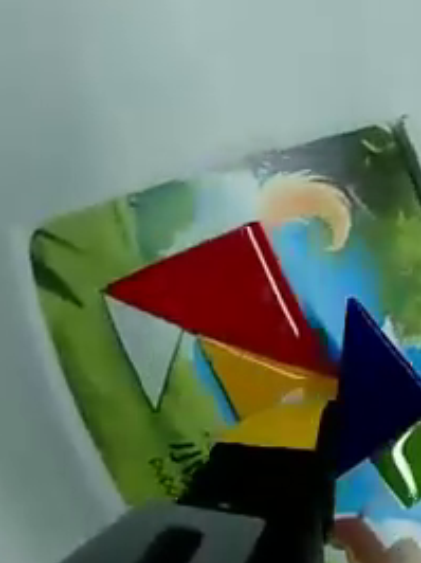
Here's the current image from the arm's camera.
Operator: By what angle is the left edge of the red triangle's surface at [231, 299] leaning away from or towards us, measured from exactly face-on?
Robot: 2 degrees towards
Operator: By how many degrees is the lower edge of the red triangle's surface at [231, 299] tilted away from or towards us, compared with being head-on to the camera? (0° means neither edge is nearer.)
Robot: 1 degree towards
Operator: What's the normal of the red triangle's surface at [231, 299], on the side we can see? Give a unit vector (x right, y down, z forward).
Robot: (-0.01, -0.06, -1.00)
